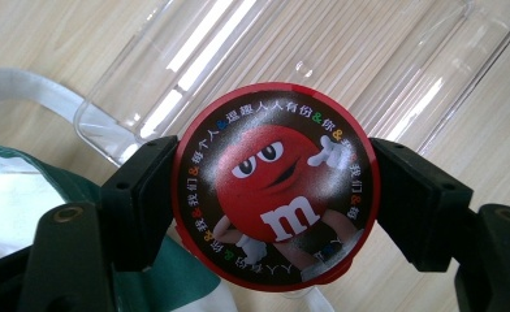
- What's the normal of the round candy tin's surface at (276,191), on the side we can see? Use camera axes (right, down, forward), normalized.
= [-0.03, 0.00, -1.00]
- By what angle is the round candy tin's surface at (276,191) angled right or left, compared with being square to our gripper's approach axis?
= Left by 2°
